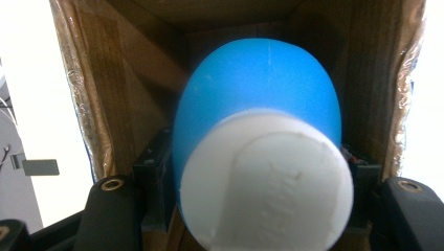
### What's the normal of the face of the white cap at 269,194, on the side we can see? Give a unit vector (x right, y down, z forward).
(-0.04, 0.13, -0.99)

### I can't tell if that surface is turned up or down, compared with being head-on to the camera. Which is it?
Down.

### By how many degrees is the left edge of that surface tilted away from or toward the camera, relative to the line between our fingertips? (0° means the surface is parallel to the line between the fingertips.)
Away by 2 degrees.

